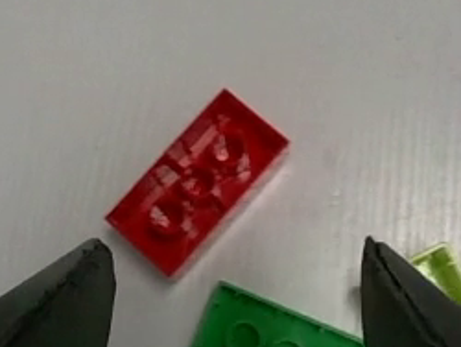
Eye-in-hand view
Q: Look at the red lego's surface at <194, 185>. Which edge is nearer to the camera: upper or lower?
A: Lower
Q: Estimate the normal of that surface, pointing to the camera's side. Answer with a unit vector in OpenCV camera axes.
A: x=-0.05, y=-0.24, z=-0.97
